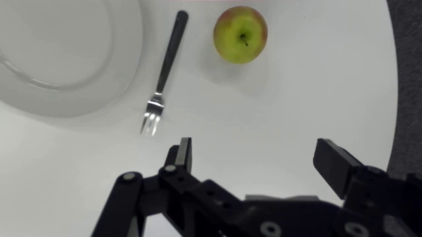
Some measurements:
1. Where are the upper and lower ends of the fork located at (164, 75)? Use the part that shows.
(183, 11) and (146, 135)
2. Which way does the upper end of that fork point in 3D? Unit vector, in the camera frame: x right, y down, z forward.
x=0.35, y=-0.88, z=-0.33
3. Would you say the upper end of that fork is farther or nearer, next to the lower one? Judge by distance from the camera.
Nearer.
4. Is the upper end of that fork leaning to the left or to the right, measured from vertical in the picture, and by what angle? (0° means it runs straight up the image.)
To the right by 17°.
